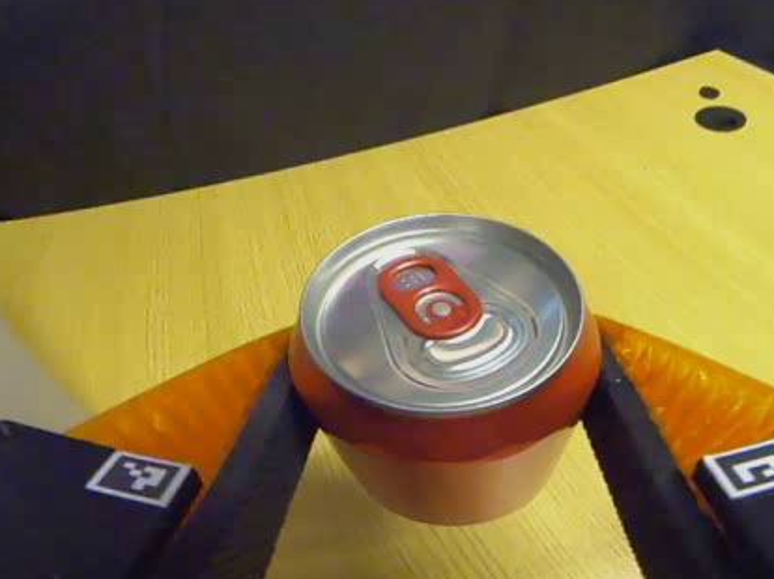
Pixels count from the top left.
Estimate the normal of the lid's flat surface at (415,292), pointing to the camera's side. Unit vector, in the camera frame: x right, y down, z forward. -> (-0.11, -0.41, -0.91)
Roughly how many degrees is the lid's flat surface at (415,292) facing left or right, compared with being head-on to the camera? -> 5 degrees left
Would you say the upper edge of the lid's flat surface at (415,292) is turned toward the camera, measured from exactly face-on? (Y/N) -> N
